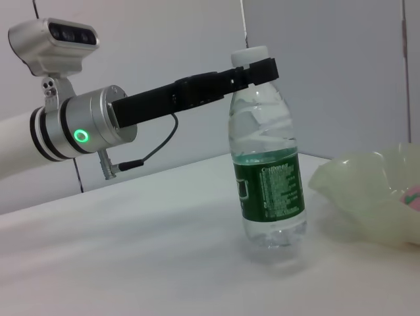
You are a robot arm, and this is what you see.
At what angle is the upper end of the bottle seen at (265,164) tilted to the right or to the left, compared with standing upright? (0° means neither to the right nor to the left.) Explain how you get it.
Ends: upper (249,84); lower (282,246)
Axis, lower to upper (right, down, forward): x=-0.22, y=-0.96, z=-0.17
Up: x=-0.16, y=-0.96, z=-0.22
Result: 4 degrees left.
